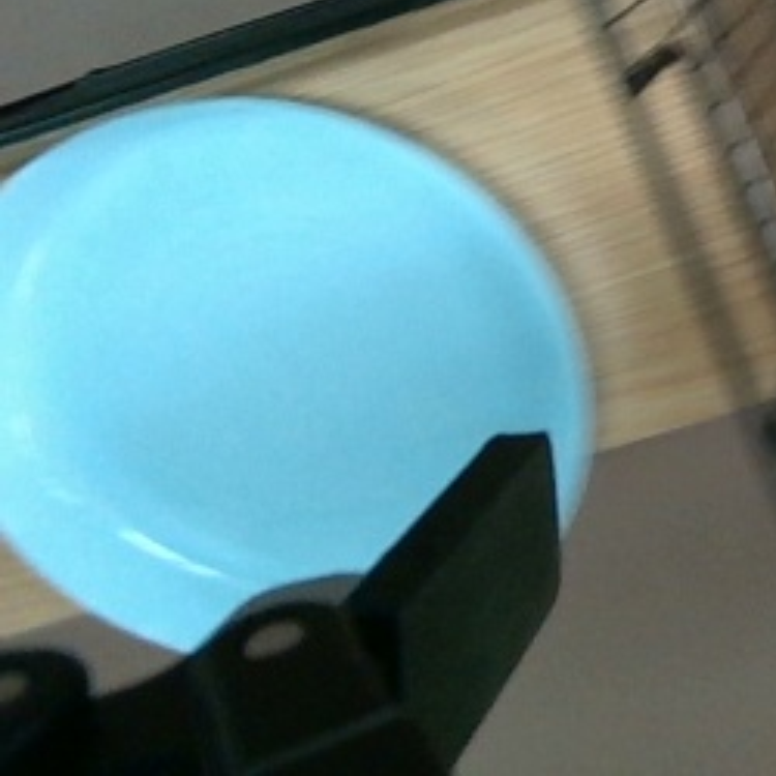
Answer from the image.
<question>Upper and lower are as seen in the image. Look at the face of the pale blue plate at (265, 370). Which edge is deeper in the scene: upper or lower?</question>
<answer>Lower</answer>
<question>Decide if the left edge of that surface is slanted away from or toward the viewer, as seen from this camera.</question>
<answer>Away</answer>
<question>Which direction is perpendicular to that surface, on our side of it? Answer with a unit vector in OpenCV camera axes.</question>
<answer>x=-0.33, y=0.44, z=-0.83</answer>
